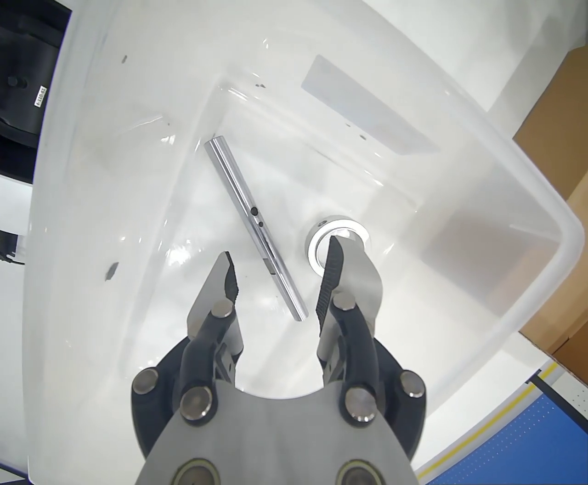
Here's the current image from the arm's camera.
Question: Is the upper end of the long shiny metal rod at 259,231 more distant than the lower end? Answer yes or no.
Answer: No.

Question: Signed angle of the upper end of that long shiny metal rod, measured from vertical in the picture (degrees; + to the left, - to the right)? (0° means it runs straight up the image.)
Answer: 27

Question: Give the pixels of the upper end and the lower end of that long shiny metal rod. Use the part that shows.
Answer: 211,138 and 303,320

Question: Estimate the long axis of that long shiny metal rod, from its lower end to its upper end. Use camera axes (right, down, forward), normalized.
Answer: (-0.38, -0.85, -0.37)

